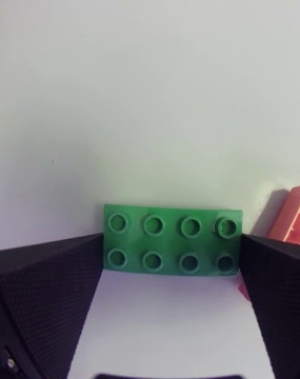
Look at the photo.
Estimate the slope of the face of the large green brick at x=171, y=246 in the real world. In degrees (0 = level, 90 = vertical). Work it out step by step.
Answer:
Normal (right, down, forward): (-0.12, -0.06, -0.99)
Up: (-0.09, -0.07, -0.99)
Result: 2 degrees.
